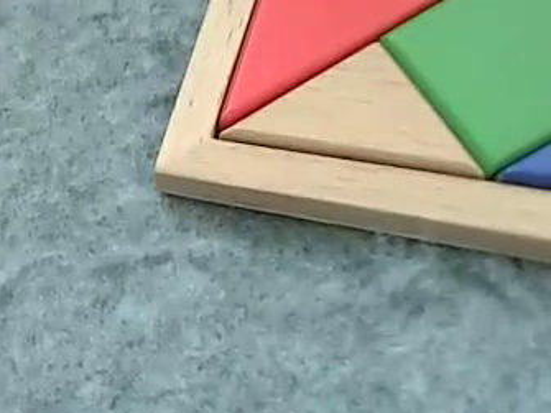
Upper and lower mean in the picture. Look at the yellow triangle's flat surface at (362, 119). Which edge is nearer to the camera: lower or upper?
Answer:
the lower edge
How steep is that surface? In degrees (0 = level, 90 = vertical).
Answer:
3 degrees
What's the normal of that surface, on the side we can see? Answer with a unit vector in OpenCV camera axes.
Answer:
x=0.03, y=-0.40, z=-0.91
